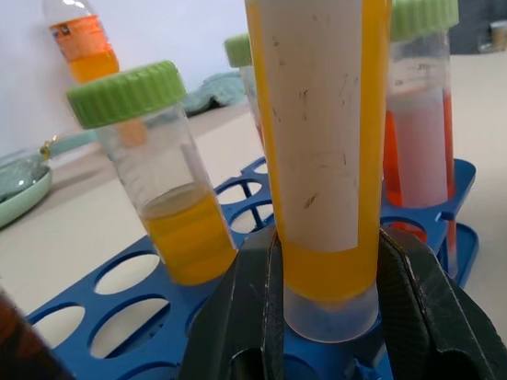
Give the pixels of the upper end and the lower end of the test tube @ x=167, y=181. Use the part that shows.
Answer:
x=116, y=73 and x=213, y=278
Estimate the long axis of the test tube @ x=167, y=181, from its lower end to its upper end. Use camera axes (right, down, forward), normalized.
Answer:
(-0.29, -0.85, -0.44)
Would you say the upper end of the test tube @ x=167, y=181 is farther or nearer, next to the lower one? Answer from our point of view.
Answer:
Nearer.
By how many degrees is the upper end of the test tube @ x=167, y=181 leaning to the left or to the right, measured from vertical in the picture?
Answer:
25 degrees left.
